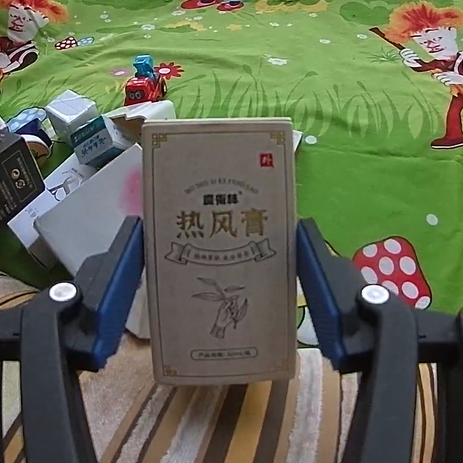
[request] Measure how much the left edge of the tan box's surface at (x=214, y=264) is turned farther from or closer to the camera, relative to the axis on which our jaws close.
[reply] 0°
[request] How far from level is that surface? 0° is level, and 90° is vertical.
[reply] 37°
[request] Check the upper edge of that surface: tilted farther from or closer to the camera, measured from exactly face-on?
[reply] closer
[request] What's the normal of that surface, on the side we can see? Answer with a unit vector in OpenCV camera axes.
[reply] [0.03, 0.12, -0.99]
